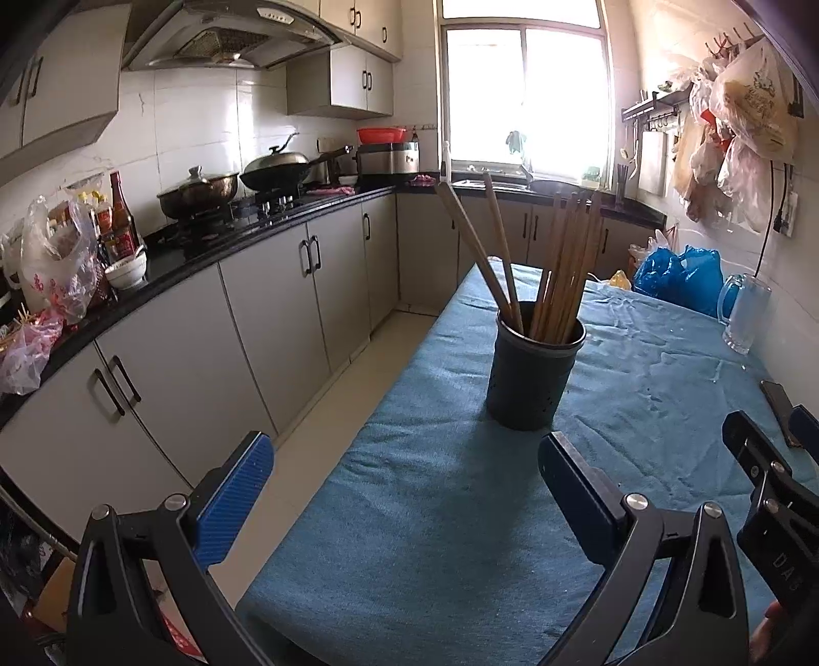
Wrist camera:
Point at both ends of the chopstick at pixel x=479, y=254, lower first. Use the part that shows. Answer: x=513, y=328 and x=440, y=182
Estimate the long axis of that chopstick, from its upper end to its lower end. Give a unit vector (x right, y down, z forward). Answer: x=0.50, y=0.78, z=0.39
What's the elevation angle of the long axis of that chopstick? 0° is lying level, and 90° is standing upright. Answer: 60°
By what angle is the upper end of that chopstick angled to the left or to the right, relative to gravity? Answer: 30° to the left
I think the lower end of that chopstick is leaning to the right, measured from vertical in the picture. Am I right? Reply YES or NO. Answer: YES
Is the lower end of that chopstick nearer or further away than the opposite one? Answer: further away
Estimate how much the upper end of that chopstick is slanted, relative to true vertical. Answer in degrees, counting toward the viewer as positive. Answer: 2
